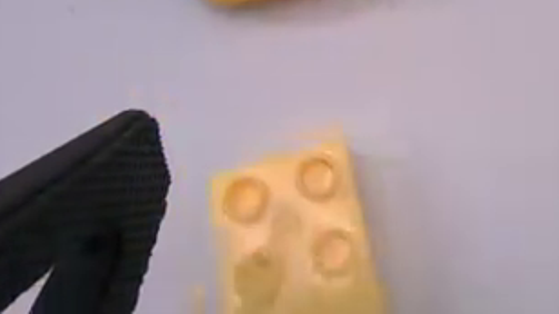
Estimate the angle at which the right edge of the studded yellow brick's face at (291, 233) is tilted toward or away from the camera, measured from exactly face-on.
toward the camera by 3°
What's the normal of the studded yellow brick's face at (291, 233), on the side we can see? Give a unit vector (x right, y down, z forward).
[-0.07, -0.13, -0.99]
